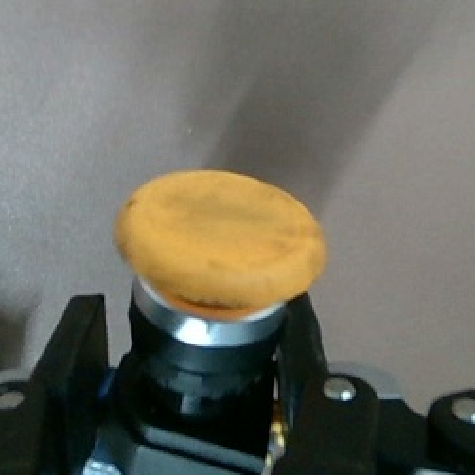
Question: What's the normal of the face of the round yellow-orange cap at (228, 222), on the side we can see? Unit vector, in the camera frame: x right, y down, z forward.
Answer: [0.16, -0.73, -0.67]

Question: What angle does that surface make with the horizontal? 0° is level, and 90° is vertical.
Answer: 77°

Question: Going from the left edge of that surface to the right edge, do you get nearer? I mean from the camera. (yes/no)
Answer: no

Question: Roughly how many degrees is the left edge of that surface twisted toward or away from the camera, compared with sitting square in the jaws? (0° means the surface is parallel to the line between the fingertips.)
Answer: toward by 10°

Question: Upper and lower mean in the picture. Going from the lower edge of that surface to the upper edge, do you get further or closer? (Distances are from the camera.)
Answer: further

